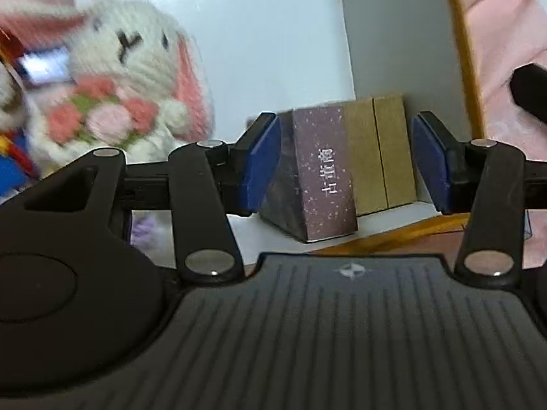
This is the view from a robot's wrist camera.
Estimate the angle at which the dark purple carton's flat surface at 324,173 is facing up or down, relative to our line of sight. 1° down
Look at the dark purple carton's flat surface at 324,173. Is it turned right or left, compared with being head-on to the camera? right
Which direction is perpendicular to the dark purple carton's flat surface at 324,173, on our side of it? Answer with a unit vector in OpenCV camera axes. x=0.28, y=0.09, z=-0.96
